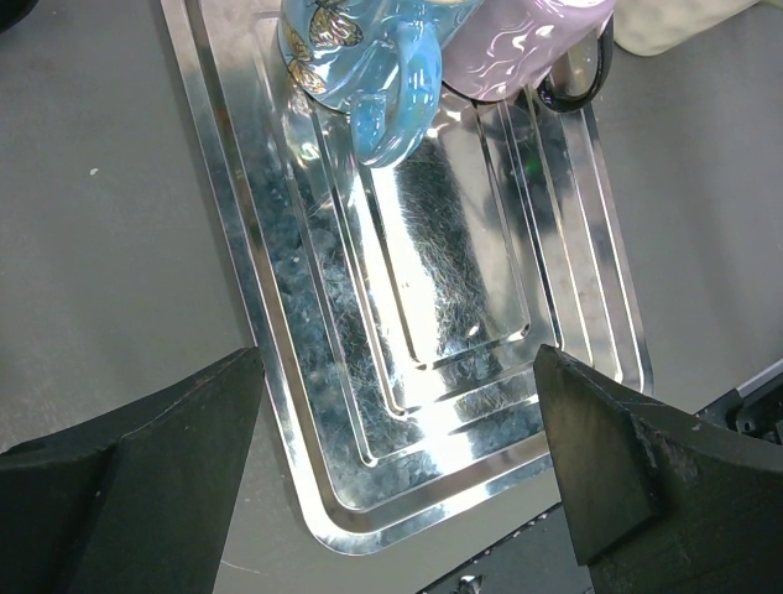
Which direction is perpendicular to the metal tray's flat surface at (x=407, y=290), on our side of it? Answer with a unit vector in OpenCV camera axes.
x=0.35, y=-0.03, z=-0.94
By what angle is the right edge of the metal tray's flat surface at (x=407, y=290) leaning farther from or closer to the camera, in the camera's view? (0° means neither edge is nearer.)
farther by 22 degrees
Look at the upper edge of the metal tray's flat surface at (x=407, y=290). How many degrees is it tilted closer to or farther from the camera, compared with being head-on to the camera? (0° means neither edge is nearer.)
farther by 3 degrees
